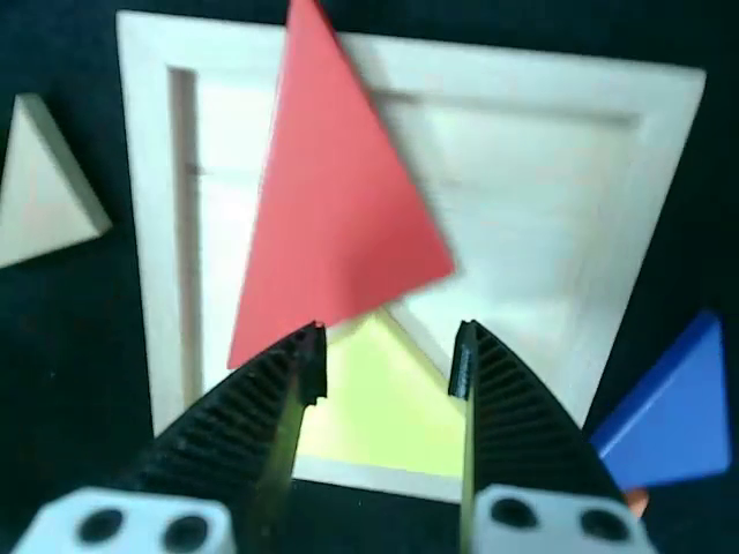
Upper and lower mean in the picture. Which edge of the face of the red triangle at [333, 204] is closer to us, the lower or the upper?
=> The upper edge.
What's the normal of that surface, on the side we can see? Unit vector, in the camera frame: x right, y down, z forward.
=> x=-0.05, y=0.45, z=-0.89
